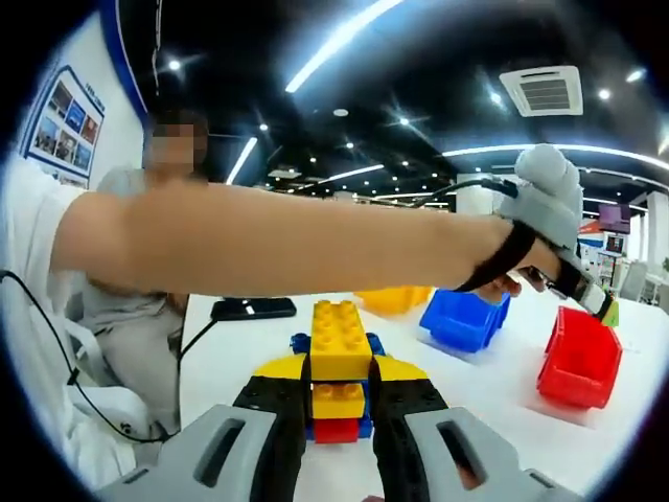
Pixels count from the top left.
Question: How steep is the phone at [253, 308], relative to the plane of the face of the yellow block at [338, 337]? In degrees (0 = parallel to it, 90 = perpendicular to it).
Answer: 4 degrees

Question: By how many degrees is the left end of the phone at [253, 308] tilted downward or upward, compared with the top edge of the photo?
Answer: 2 degrees downward

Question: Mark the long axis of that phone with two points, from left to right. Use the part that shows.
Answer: [210, 309] and [296, 306]

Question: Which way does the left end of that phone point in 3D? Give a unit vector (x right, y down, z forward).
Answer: (-0.94, 0.00, -0.35)

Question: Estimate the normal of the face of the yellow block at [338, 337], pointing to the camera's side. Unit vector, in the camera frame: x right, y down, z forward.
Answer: (0.01, -0.97, -0.25)

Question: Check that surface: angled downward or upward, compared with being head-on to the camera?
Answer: upward

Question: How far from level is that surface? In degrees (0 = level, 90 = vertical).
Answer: 7 degrees

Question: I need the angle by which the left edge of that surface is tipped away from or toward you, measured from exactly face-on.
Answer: 2 degrees toward me

